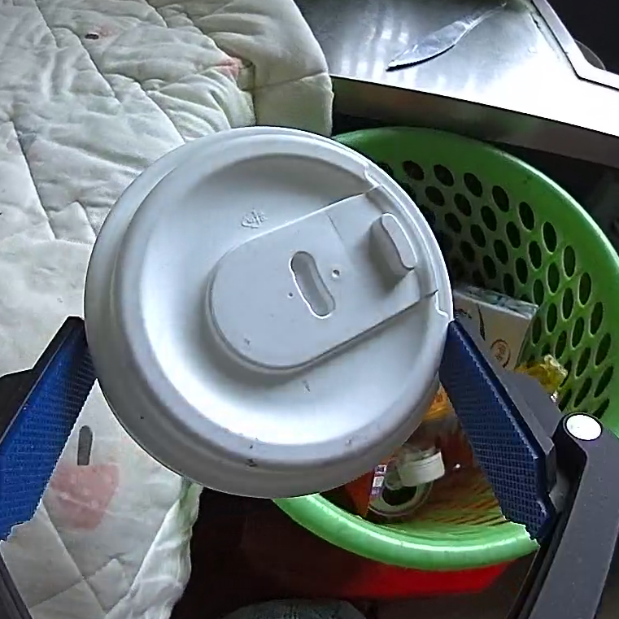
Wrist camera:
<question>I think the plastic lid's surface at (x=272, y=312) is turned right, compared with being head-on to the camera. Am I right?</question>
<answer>Yes</answer>
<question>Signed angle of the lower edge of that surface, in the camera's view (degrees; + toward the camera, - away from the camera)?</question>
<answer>9</answer>
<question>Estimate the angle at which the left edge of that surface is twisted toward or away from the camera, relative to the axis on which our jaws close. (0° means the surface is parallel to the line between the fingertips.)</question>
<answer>Toward the camera by 12°</answer>
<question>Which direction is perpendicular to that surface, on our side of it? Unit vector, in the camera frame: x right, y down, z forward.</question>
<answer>(0.30, -0.16, -0.94)</answer>
